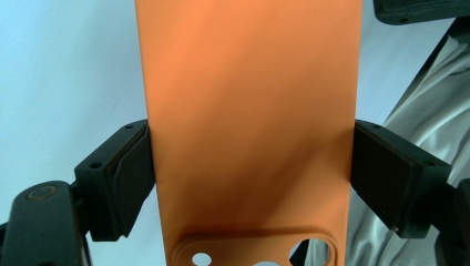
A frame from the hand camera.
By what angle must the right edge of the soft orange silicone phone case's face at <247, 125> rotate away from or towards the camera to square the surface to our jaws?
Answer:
turn it 1 degree towards the camera
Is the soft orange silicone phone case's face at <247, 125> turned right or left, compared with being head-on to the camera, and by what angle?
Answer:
4 degrees right
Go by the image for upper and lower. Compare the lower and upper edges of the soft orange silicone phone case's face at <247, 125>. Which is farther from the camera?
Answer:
the lower edge
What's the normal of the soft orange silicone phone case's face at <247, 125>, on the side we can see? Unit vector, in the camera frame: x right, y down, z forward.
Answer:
(0.02, 0.20, -0.98)
